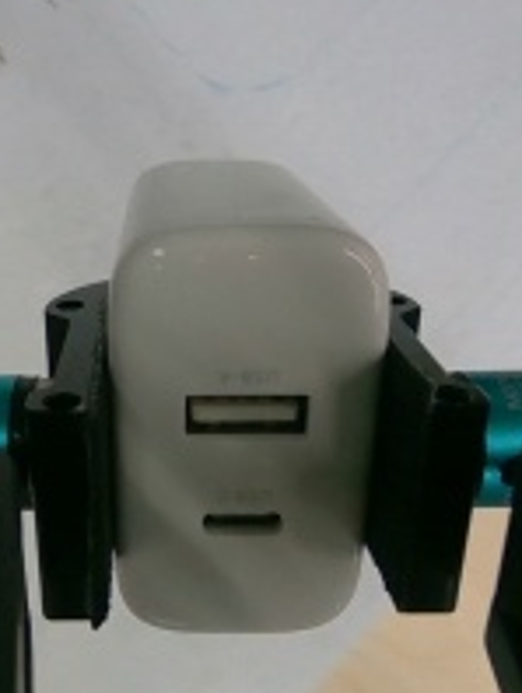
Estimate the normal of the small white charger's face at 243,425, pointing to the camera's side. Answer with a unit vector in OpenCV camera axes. [0.15, 0.29, -0.95]
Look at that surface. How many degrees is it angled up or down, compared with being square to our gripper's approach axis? 1 degree up
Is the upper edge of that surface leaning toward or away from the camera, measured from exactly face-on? toward
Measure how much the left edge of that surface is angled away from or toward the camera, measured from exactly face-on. 8 degrees toward
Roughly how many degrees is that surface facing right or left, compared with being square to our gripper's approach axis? 0 degrees
